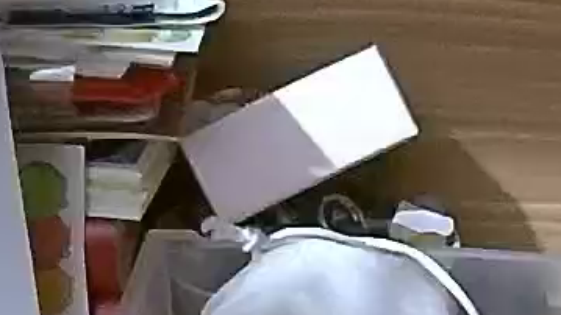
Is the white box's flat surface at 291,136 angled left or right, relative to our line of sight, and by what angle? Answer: 2° left
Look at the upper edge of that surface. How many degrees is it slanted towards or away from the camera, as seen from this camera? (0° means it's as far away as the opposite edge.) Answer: 1° towards
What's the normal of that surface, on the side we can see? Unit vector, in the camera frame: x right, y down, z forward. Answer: (-0.05, 0.04, -1.00)
